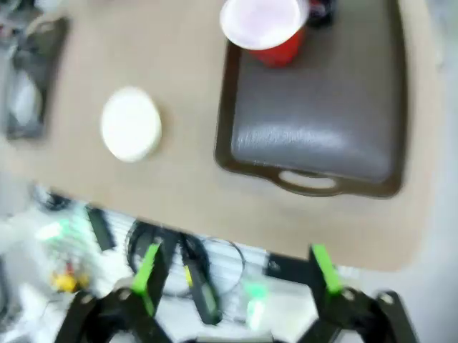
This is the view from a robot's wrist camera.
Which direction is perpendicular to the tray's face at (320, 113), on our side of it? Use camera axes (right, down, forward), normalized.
(-0.29, 0.05, -0.96)

